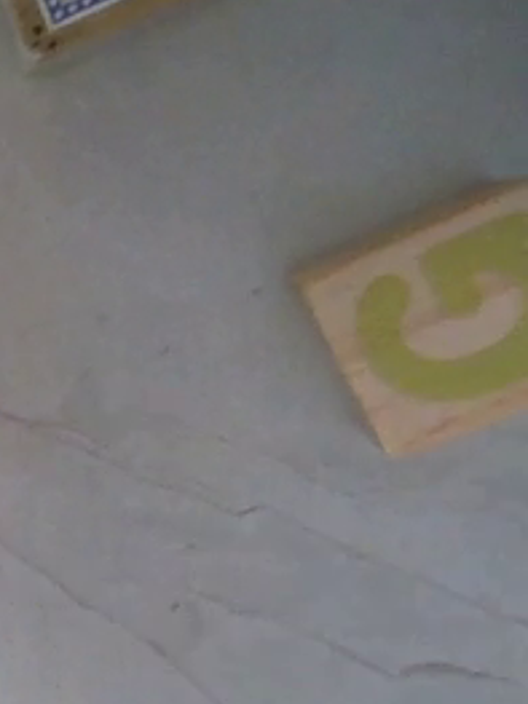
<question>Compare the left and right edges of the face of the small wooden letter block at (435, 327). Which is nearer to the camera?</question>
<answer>left</answer>
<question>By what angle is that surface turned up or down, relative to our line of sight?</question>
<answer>7° down</answer>
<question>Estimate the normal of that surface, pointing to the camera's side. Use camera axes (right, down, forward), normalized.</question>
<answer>(0.18, 0.13, -0.98)</answer>
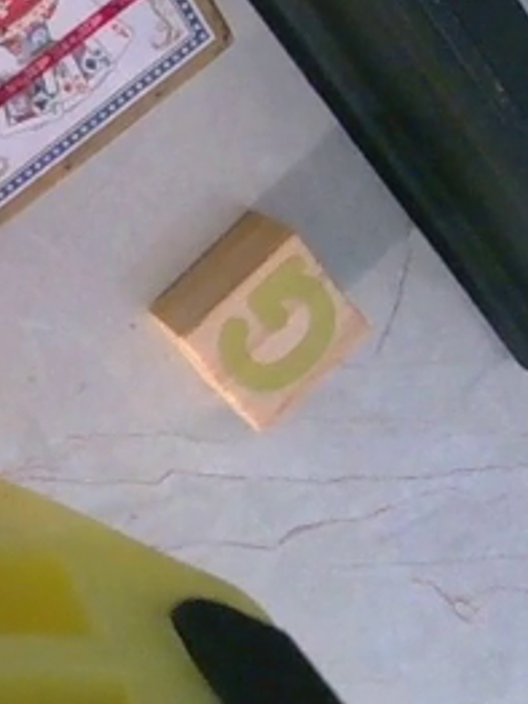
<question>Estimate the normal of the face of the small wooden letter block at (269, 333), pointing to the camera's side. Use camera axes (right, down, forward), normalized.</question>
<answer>(0.53, 0.38, -0.76)</answer>
